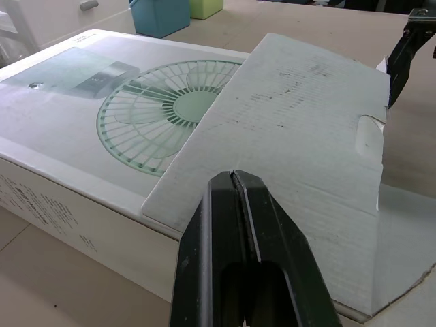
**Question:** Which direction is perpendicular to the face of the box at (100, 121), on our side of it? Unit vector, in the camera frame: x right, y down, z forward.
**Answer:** x=-0.02, y=-0.70, z=-0.71

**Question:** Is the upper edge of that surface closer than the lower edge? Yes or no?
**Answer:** no

